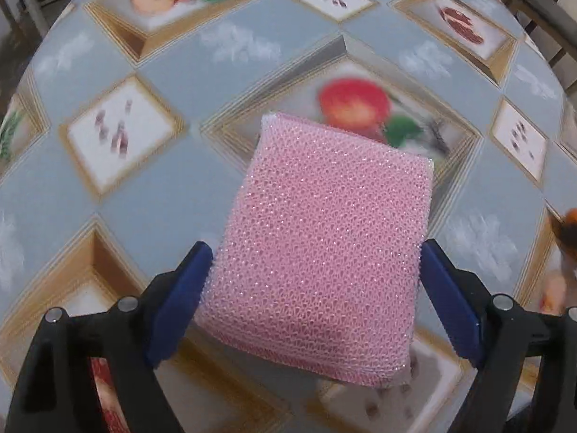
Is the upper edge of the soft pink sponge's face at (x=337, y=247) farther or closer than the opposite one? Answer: Farther
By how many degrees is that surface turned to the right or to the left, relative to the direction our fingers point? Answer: 6° to the right
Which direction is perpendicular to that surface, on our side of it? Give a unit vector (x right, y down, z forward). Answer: [0.01, -0.31, -0.95]
